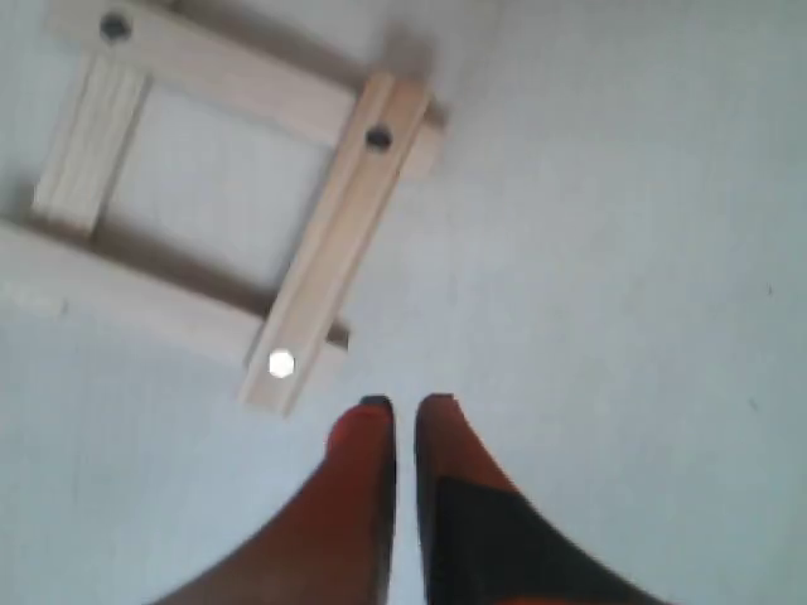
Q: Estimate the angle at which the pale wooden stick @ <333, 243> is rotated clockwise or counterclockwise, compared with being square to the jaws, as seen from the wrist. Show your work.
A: Ends: upper <400, 76>; lower <266, 408>
Axis, lower to upper (right, down, forward): (0.39, -0.87, -0.29)
Fingers: (0.00, -0.39, 0.92)
Result: clockwise by 23 degrees
